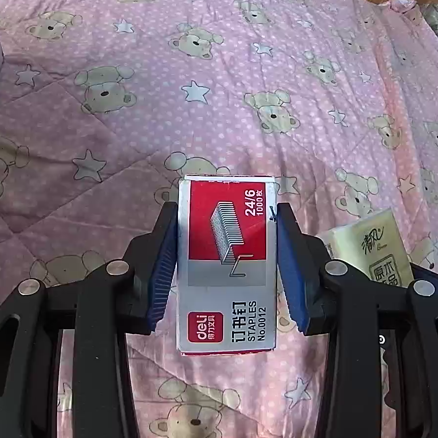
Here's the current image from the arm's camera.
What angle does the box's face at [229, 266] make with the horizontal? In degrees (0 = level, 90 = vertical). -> 17°
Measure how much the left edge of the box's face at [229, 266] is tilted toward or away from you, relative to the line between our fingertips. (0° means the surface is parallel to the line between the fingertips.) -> toward by 4°
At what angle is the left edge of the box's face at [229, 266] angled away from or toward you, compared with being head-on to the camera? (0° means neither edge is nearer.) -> toward by 6°
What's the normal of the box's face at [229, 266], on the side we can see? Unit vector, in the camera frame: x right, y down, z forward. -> [0.07, -0.09, -0.99]
